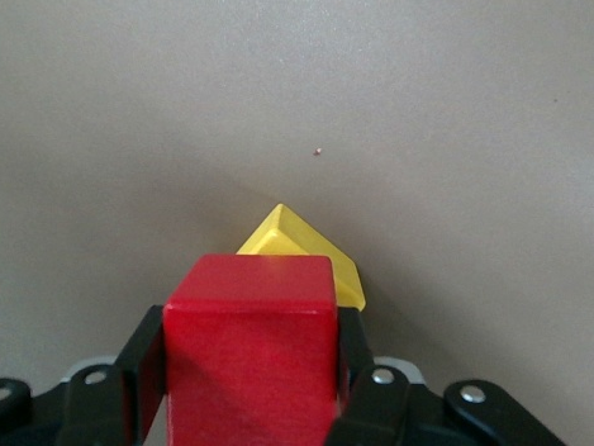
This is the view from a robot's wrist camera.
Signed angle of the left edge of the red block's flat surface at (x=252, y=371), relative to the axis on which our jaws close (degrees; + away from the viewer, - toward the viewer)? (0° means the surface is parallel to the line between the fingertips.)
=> 4
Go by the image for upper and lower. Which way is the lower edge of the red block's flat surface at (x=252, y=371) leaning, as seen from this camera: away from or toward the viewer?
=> Away.
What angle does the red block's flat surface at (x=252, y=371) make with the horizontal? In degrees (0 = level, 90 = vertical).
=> 3°.
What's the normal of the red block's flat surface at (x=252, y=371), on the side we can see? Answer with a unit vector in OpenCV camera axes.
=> x=-0.04, y=0.21, z=-0.98
